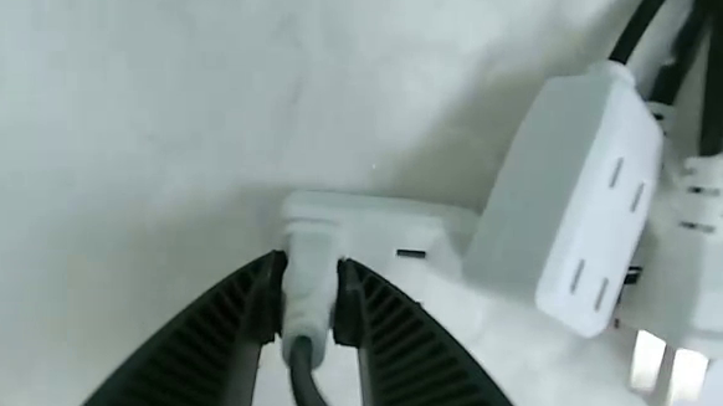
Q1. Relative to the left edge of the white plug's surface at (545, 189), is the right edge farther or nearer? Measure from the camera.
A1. Nearer

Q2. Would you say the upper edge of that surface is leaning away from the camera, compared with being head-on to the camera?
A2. Yes

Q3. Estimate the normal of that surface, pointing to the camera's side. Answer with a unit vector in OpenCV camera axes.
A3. [-0.61, -0.19, -0.77]

